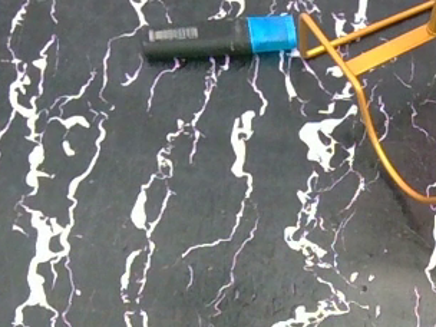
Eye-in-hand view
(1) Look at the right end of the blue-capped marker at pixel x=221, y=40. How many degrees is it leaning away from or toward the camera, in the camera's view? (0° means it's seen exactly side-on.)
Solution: Toward the camera by 7°
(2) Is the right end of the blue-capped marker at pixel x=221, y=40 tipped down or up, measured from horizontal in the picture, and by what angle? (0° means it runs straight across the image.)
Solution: Up by 4°
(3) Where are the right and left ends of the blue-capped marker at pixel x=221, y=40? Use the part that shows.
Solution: x=296, y=34 and x=141, y=45
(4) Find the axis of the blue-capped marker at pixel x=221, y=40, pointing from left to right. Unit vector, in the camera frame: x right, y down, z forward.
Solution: (0.98, -0.13, -0.16)
